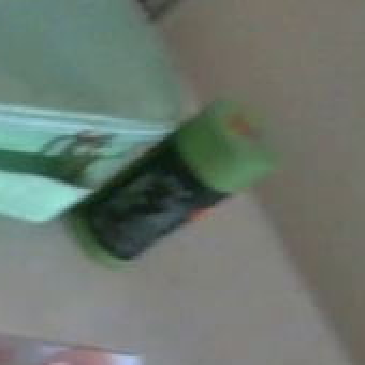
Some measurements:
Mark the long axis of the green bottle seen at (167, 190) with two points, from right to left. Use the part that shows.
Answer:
(259, 126) and (83, 248)
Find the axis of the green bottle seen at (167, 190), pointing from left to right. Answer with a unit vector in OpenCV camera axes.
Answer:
(0.75, -0.56, -0.36)
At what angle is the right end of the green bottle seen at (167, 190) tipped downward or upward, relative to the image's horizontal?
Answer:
up by 35°
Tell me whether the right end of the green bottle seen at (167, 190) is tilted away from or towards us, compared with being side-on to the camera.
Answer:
towards
